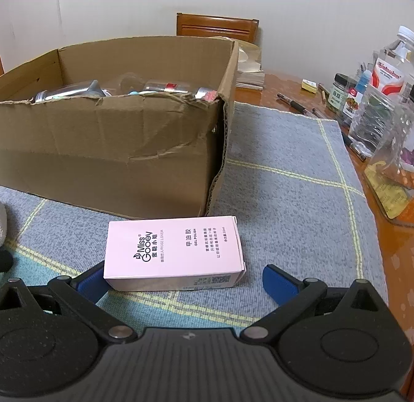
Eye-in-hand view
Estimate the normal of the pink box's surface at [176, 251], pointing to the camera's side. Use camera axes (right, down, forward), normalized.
[0.07, -0.59, -0.80]
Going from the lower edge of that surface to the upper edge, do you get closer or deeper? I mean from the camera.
deeper
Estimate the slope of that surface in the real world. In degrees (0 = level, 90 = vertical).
6°
